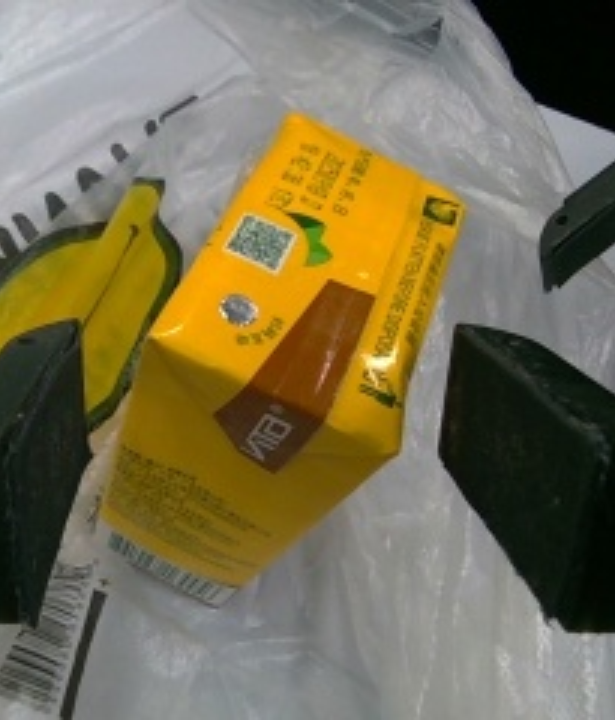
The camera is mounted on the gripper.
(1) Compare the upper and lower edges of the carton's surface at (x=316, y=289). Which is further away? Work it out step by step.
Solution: Normal (right, down, forward): x=0.32, y=-0.49, z=-0.81
Result: the upper edge
